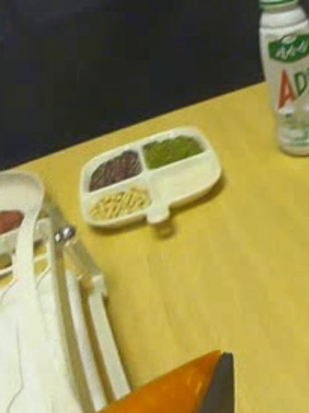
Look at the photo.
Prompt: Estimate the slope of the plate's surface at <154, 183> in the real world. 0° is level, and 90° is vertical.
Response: 4°

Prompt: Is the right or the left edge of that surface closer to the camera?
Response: the right edge

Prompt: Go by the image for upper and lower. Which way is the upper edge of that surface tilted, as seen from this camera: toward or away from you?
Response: away from me

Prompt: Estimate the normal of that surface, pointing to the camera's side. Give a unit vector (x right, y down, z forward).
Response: (-0.32, -0.74, -0.59)

